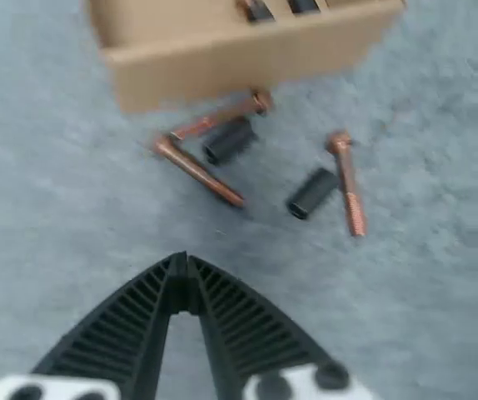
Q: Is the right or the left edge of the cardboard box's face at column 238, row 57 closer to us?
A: Left.
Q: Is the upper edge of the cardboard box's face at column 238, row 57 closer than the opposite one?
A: Yes.
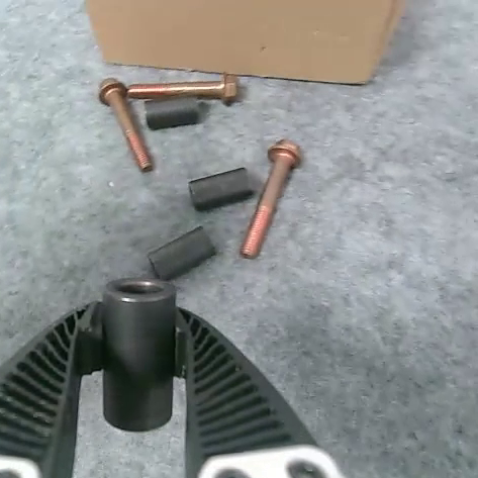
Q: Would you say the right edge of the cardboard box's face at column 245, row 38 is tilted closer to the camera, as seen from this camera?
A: Yes.
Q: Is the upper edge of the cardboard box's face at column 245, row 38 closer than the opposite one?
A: Yes.
